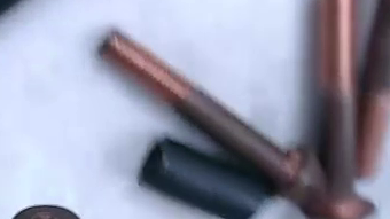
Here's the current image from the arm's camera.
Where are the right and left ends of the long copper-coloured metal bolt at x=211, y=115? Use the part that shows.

x=323, y=198 and x=106, y=38

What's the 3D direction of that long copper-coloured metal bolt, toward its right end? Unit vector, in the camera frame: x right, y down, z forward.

x=0.76, y=0.58, z=0.29

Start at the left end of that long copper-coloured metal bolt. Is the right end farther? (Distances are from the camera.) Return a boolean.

true

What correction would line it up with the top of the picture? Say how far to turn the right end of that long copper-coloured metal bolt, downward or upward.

turn it 36° up

